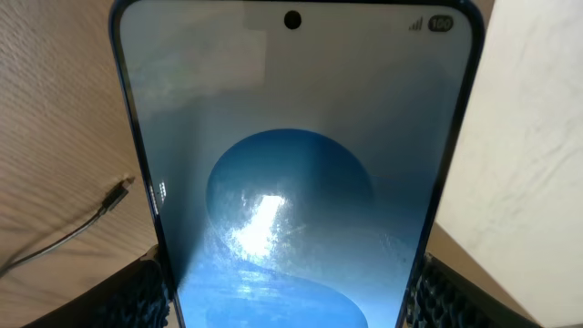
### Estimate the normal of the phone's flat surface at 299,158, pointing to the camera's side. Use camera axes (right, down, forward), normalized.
[-0.05, 0.43, -0.90]

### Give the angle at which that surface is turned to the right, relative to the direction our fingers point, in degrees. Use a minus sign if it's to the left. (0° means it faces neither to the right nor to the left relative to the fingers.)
-2

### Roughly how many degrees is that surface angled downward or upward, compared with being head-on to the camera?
Down by 24°

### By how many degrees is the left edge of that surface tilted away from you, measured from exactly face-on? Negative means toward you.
2

